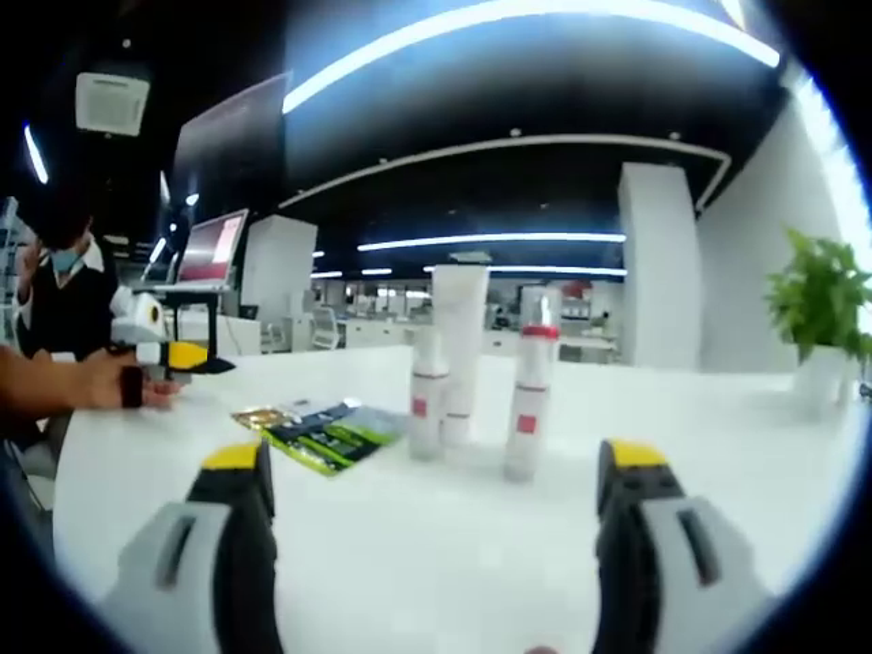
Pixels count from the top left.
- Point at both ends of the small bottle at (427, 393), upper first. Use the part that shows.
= (433, 327) and (422, 459)
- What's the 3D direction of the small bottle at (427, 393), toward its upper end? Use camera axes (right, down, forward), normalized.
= (0.09, -1.00, 0.00)
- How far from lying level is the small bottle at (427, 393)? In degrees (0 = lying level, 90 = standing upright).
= 88 degrees
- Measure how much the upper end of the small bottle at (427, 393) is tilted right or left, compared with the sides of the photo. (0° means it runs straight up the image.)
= 5 degrees right
